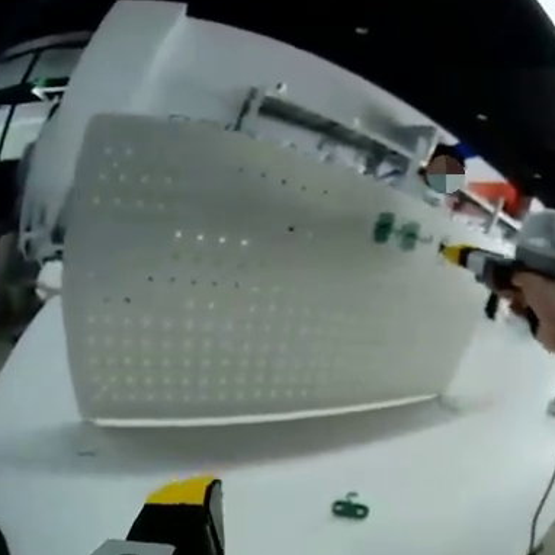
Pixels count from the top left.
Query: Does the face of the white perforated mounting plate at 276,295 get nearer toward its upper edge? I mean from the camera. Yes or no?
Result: Yes
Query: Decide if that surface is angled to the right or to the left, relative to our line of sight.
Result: Right
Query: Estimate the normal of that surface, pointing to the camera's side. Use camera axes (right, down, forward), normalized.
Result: (0.29, 0.30, -0.91)
